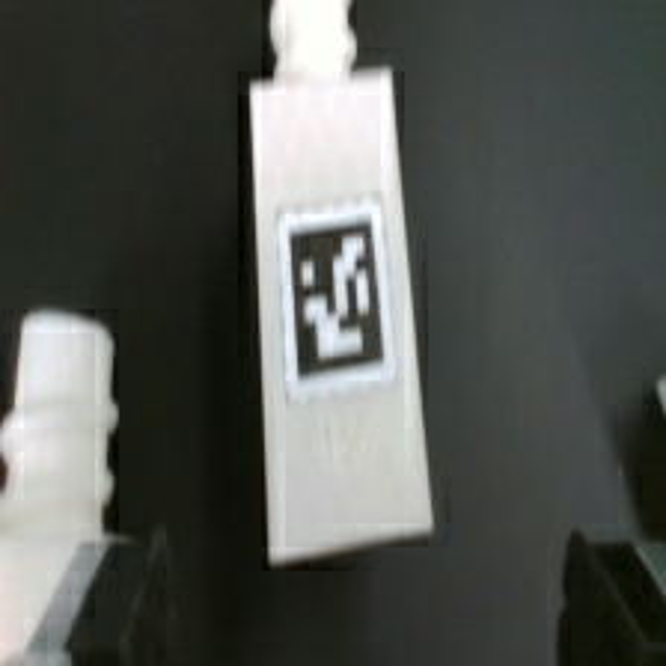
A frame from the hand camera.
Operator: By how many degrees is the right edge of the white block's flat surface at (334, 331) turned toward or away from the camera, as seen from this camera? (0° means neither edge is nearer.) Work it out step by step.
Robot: Normal (right, down, forward): x=0.05, y=-0.34, z=-0.94
Result: 3° away
